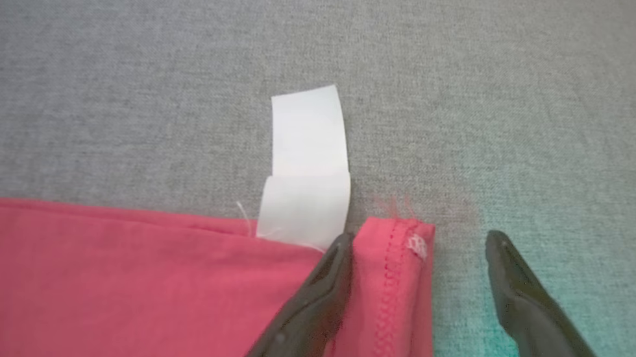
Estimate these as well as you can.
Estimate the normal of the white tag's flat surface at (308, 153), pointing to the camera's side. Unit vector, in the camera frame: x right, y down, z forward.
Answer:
[-0.10, -0.50, -0.86]
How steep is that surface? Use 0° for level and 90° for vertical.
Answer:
2°
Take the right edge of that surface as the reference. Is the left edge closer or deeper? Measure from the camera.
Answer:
deeper
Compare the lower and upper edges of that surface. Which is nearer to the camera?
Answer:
the lower edge
